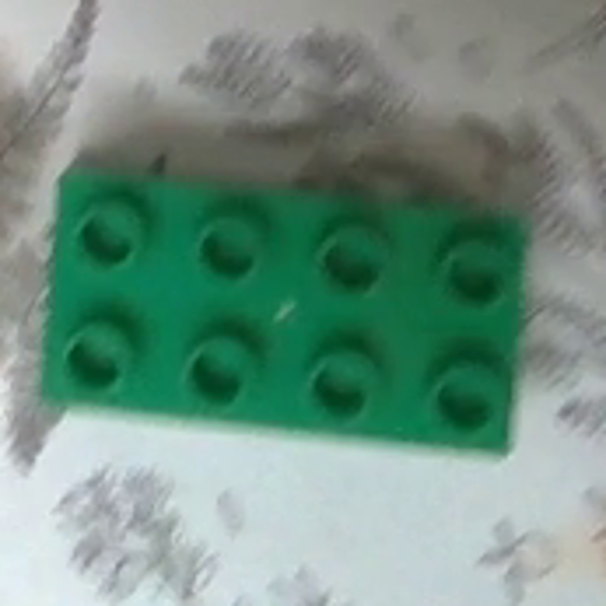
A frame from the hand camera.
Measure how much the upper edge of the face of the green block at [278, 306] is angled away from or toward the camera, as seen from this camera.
Toward the camera by 10 deg
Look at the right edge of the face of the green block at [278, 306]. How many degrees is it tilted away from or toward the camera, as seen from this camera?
Away from the camera by 3 deg
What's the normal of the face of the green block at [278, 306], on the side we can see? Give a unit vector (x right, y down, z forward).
[0.07, 0.17, -0.98]
